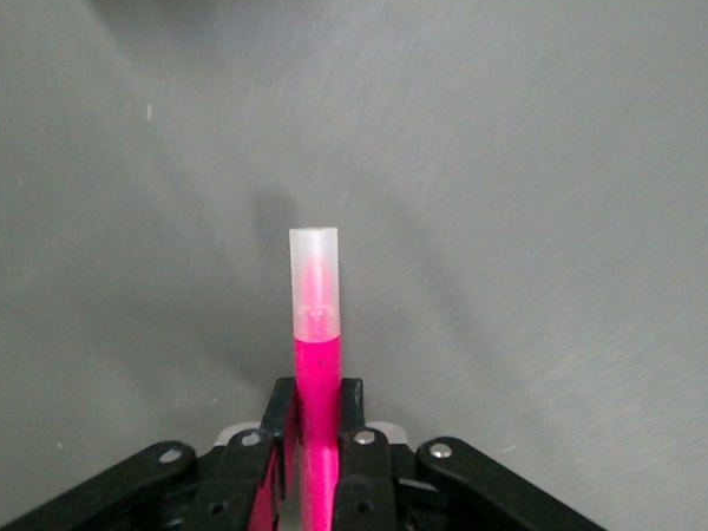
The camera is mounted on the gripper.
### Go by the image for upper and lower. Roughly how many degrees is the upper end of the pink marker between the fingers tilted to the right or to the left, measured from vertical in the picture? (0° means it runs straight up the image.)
Left by 1°

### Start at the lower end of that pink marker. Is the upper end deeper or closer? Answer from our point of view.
Closer

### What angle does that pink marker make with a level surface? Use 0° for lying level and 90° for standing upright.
1°

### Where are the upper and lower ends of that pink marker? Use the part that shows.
x=316, y=228 and x=320, y=530

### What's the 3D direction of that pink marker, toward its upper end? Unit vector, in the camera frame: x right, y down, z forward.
[-0.01, -1.00, -0.10]

